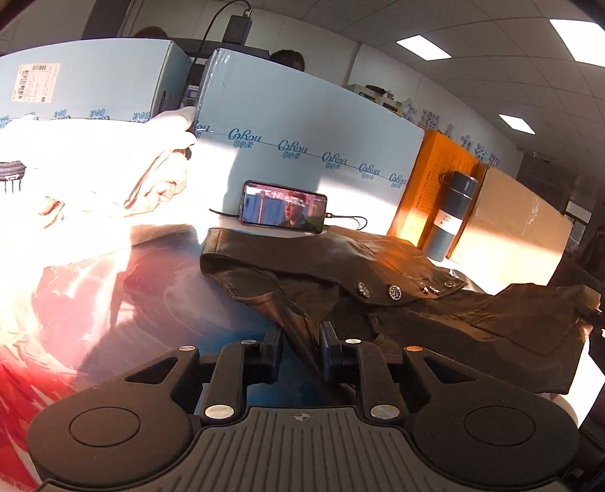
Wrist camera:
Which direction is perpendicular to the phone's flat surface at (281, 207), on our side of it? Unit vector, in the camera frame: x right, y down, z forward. x=0.45, y=0.15, z=-0.88
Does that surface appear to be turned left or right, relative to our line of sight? Right.
